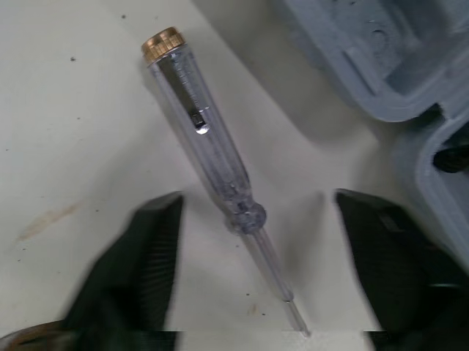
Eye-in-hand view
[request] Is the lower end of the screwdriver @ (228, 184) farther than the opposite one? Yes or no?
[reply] yes
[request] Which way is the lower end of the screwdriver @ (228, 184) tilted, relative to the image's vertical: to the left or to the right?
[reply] right
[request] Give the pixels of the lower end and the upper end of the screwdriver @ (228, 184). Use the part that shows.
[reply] (303, 335) and (154, 34)
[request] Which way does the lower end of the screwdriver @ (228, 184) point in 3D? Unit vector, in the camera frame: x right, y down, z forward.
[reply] [0.40, 0.84, 0.36]
